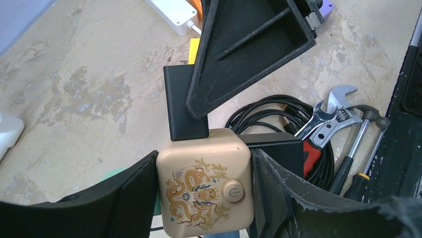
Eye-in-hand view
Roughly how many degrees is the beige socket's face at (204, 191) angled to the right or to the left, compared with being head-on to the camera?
right by 2°
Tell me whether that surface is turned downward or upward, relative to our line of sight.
down
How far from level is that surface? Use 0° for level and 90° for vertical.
28°
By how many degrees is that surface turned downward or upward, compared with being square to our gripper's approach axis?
up by 43°
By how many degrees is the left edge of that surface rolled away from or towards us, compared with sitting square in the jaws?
towards by 5°
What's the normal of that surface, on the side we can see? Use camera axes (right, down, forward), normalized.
x=0.06, y=0.11, z=-0.99
